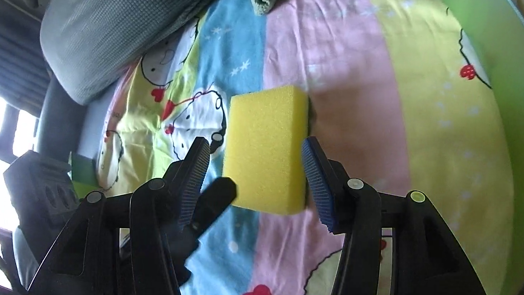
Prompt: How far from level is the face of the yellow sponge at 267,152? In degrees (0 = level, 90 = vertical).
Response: 5°.

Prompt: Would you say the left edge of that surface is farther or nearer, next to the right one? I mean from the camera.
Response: Farther.

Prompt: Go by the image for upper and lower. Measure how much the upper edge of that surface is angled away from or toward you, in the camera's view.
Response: 6° away.

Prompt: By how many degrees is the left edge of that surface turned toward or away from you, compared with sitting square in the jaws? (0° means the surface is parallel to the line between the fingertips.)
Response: 35° away.

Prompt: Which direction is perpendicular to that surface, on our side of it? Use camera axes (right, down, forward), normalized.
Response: [-0.55, -0.11, -0.83]

